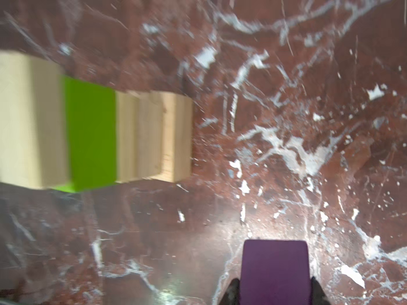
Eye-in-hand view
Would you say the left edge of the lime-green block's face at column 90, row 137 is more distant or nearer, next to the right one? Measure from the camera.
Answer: Nearer
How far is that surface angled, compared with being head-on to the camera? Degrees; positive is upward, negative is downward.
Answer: -7
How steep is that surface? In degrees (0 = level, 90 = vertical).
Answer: 87 degrees
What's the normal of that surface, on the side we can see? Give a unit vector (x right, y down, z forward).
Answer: (0.88, 0.13, -0.45)
